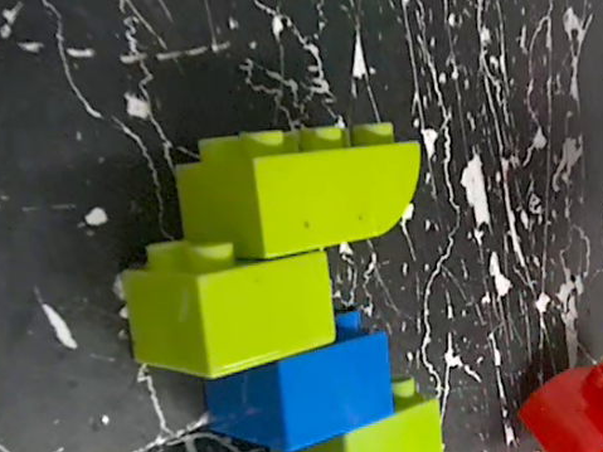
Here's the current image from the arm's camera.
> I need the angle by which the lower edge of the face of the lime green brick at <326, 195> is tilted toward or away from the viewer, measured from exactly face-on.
0 deg
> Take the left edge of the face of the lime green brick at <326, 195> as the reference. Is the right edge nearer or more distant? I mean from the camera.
More distant
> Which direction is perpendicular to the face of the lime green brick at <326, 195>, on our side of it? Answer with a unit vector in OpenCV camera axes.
(0.61, 0.03, -0.80)
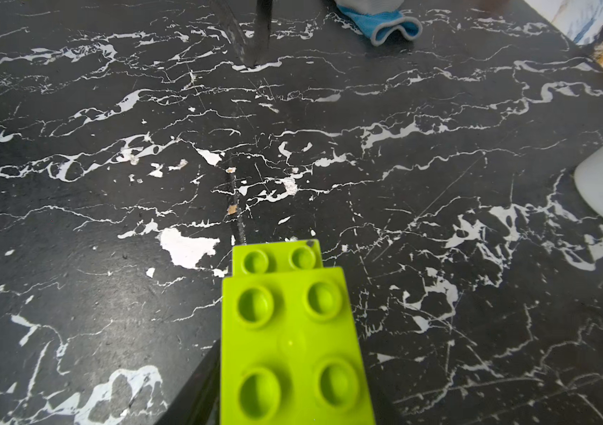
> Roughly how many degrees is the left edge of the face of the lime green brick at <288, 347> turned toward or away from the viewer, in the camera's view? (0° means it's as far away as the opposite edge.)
Toward by 3 deg
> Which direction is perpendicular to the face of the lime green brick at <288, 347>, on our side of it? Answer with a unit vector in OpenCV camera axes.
(0.10, -0.50, -0.86)
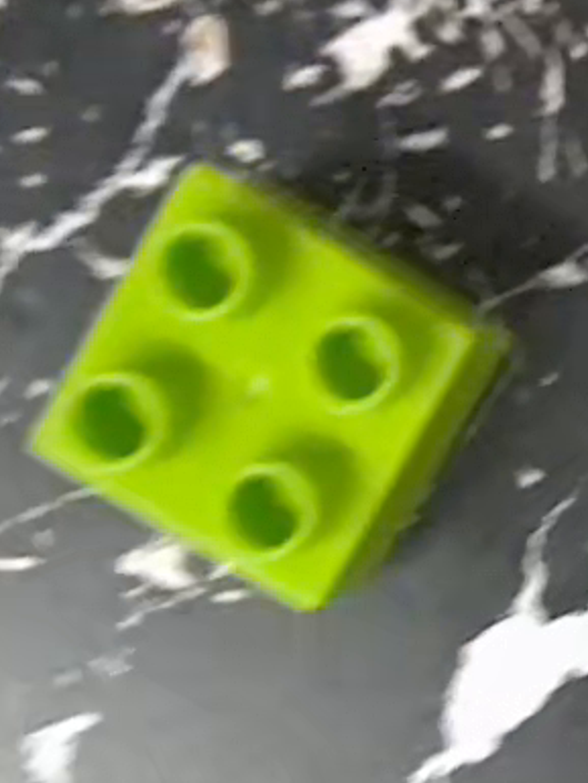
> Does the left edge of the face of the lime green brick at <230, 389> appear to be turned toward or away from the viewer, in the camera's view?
Away
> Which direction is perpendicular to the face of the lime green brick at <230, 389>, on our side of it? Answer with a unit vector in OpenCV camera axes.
(-0.30, 0.01, -0.95)
